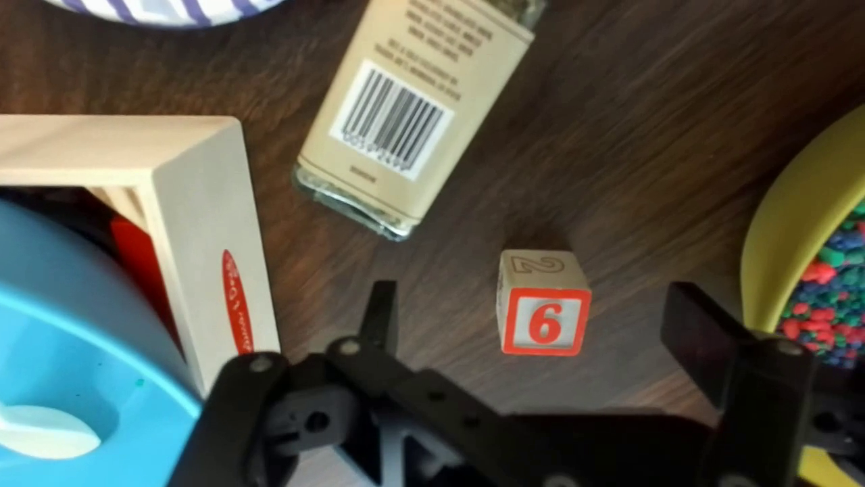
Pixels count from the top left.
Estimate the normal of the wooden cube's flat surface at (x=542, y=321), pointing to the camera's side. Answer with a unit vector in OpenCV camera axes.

x=-0.02, y=0.43, z=-0.90

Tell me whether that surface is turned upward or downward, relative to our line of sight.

Down

